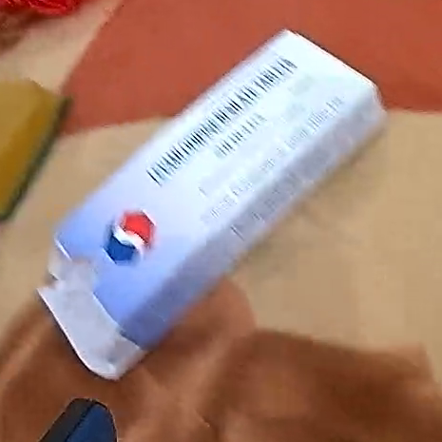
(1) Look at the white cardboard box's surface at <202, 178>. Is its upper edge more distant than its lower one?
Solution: yes
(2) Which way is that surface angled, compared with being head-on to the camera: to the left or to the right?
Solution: left
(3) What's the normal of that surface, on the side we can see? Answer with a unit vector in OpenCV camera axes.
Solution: [-0.33, -0.47, -0.82]
